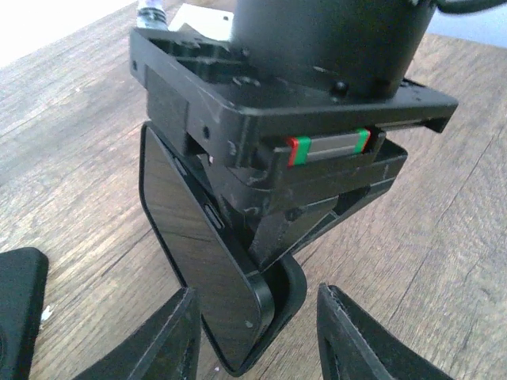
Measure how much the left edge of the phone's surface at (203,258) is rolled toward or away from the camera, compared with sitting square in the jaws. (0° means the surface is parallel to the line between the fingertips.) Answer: Away from the camera by 53°
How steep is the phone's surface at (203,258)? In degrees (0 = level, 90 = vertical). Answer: 66°
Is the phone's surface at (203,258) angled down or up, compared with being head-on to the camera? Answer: Down
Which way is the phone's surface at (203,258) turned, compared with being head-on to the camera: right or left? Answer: Left
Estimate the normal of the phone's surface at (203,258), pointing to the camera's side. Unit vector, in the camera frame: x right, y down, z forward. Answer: (-0.81, 0.18, -0.56)
